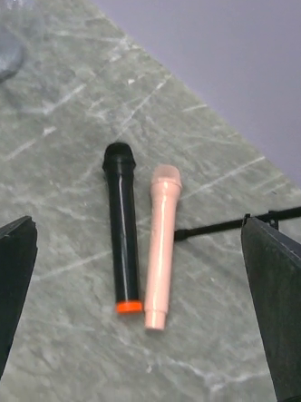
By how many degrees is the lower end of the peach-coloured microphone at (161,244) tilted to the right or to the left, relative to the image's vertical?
to the left by 4°
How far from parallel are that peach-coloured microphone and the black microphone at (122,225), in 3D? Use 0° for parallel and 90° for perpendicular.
11°
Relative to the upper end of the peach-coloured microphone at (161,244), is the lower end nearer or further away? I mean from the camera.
nearer
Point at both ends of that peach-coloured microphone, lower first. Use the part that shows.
(155,329) and (167,165)
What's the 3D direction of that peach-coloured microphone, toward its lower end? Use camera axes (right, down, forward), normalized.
(-0.08, 0.91, -0.40)
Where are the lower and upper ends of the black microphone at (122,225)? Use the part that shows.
(130,313) and (115,142)
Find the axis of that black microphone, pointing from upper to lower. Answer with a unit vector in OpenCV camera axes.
(0.11, 0.93, -0.36)
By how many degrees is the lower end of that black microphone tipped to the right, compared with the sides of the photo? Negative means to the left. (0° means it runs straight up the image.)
5
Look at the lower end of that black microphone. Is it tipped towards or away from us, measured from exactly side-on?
towards us
